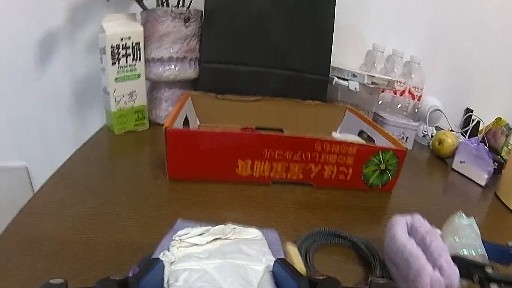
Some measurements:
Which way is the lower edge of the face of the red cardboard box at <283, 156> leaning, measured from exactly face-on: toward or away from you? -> away
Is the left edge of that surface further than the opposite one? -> nope
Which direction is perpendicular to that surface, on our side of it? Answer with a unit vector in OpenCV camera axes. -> [0.10, 0.40, -0.91]
